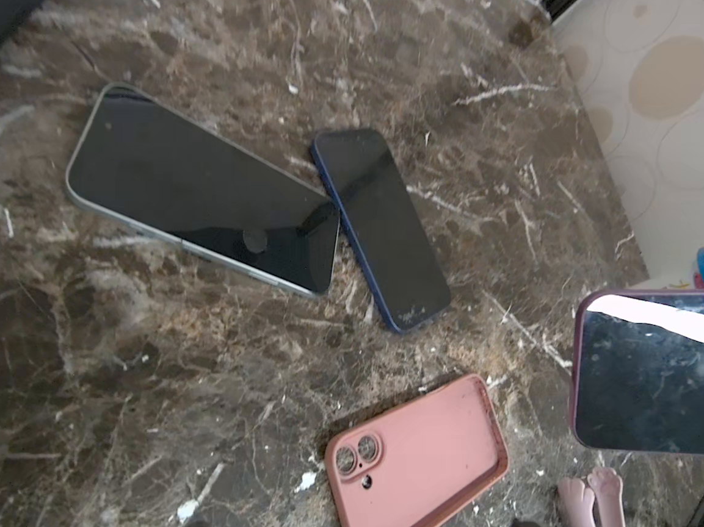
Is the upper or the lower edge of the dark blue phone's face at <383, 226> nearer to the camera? lower
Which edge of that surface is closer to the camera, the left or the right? left
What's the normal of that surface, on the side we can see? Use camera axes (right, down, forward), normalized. x=0.53, y=-0.34, z=-0.77
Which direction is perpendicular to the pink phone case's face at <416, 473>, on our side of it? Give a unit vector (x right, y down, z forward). x=0.53, y=-0.36, z=-0.77
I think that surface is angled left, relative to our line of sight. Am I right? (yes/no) no
